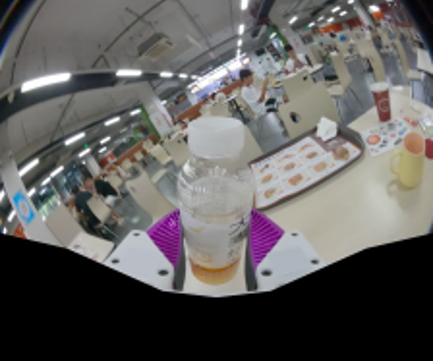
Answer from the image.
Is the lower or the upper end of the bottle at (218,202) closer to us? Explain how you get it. Ends: upper (221,116); lower (215,284)
Axis, lower to upper (right, down, forward): [0.02, -0.91, -0.42]
Result: Upper
